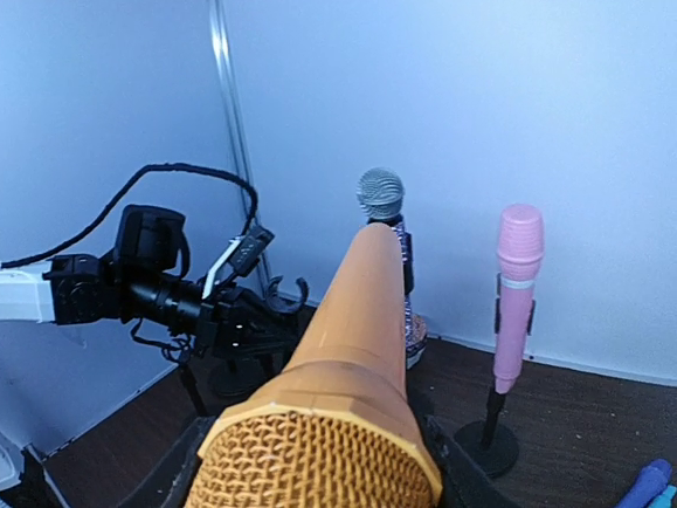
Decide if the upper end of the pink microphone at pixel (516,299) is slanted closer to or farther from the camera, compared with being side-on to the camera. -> closer
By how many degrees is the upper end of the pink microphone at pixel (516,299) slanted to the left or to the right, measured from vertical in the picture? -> right by 6 degrees
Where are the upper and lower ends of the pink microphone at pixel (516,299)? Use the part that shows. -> (523,205) and (502,394)
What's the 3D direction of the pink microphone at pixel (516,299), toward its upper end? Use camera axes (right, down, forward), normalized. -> (-0.19, -0.83, -0.53)
